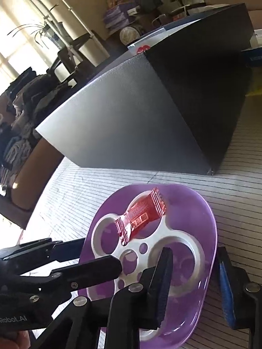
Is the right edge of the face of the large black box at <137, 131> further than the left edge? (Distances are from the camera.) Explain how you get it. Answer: Normal (right, down, forward): (-0.49, 0.80, -0.35)
Result: No
